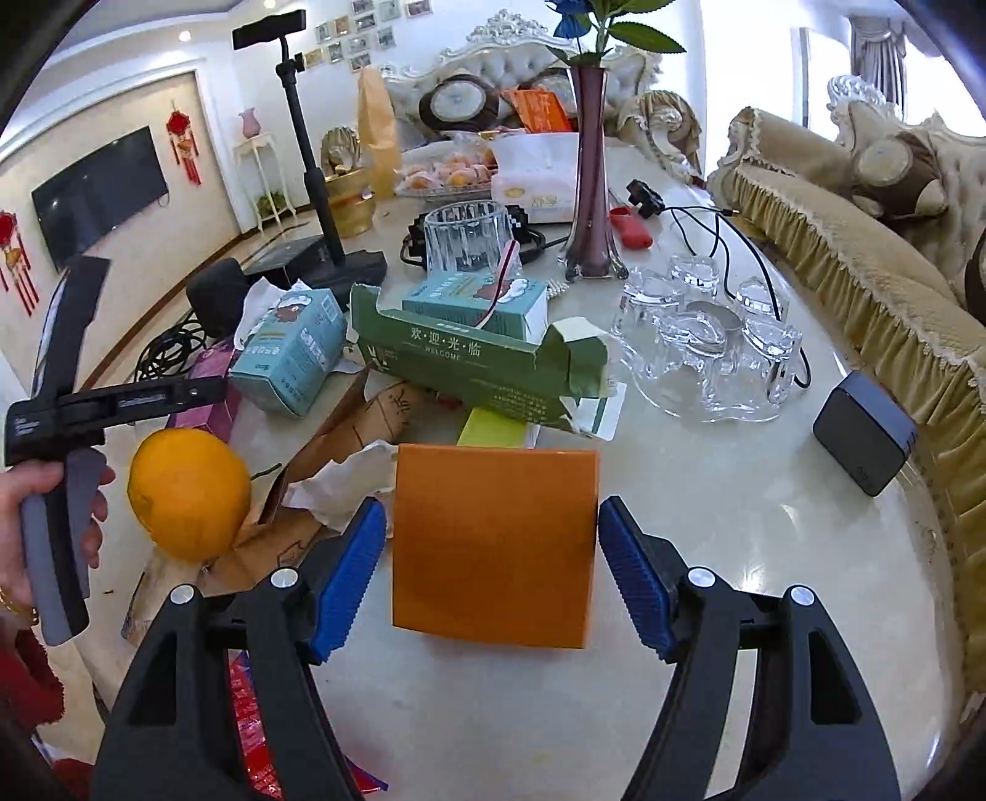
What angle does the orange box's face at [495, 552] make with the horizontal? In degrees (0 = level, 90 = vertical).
34°
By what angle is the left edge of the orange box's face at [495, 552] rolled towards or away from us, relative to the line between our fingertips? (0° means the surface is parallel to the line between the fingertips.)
11° away from us
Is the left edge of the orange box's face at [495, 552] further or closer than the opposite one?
further
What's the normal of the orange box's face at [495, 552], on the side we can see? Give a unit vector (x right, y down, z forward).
x=-0.19, y=-0.19, z=-0.96
